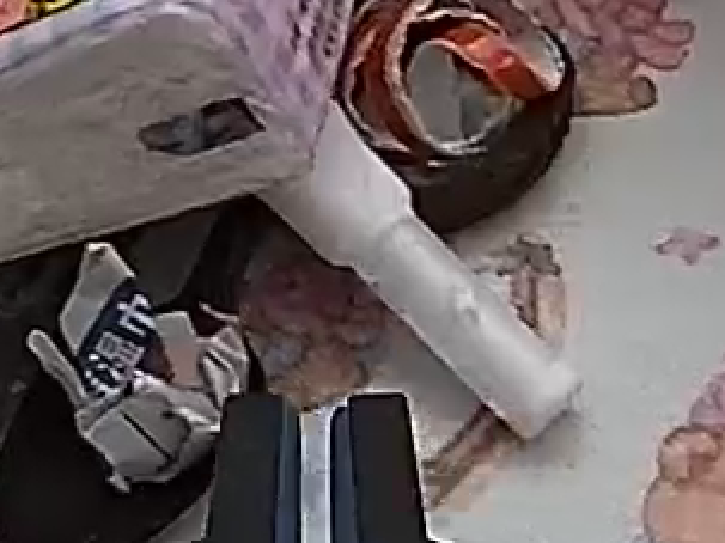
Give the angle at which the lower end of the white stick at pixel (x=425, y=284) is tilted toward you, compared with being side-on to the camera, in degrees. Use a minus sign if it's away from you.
2

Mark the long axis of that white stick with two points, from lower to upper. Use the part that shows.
(x=558, y=419) and (x=292, y=148)

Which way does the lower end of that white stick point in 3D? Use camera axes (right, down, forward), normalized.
x=0.70, y=0.71, z=-0.08

